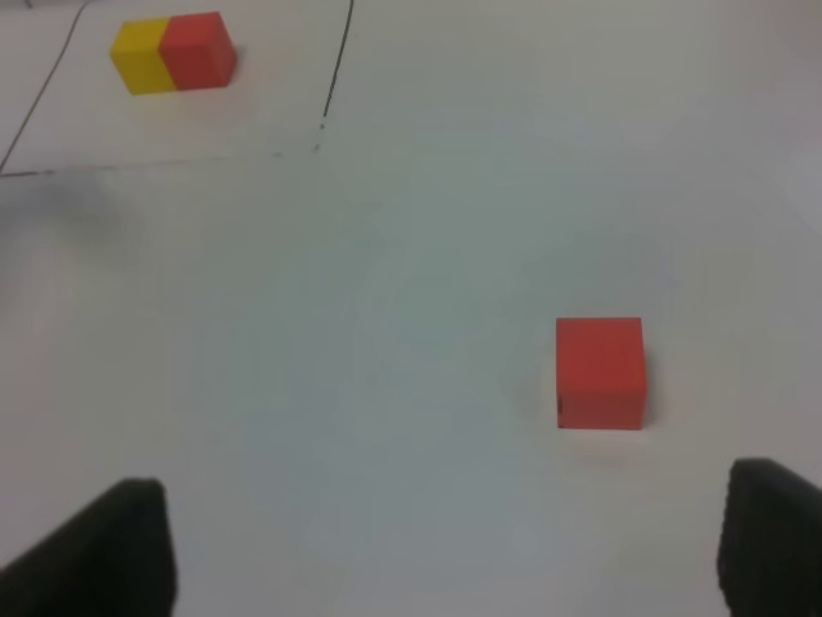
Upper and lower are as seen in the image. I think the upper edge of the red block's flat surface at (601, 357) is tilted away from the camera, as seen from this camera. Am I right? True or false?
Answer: true
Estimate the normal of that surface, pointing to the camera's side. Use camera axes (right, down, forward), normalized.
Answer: [-0.17, -0.61, -0.77]
